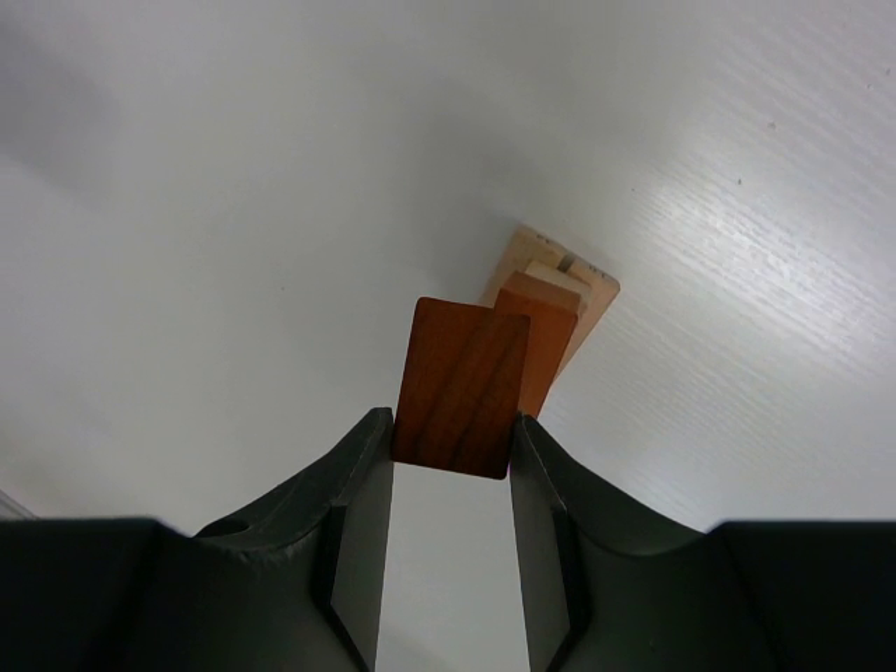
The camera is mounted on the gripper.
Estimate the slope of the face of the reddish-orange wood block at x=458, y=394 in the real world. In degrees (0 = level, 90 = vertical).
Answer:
30 deg
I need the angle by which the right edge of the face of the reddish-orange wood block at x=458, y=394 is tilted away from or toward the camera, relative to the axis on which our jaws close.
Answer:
1 deg toward the camera
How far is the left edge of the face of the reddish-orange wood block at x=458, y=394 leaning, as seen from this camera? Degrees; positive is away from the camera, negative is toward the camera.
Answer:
0
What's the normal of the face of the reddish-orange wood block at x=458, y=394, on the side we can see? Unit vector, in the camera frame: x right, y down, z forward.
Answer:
x=-0.02, y=-0.12, z=-0.99
